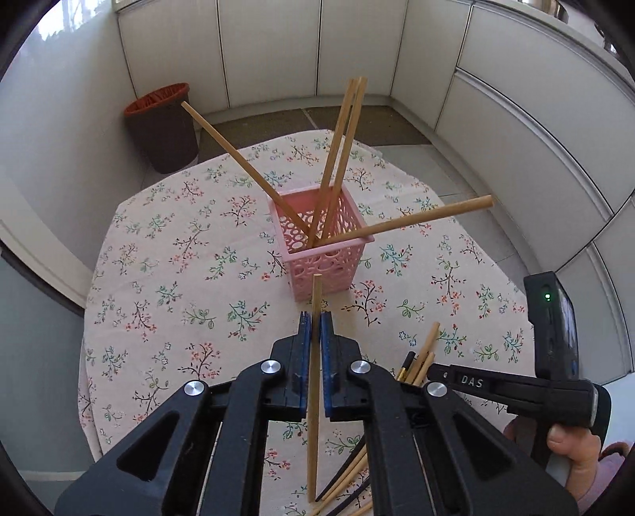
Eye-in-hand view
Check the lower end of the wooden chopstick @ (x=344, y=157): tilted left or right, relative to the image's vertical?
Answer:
Left
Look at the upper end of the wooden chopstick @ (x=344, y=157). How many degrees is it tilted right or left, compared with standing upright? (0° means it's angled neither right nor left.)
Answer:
Right by 6°
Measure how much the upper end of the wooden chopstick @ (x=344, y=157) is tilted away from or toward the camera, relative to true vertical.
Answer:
Away from the camera by 34°
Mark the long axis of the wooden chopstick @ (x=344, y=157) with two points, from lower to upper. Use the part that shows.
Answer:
(x=324, y=239) and (x=364, y=76)
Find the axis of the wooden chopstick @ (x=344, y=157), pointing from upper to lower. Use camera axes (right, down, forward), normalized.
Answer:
(-0.21, 0.88, 0.43)
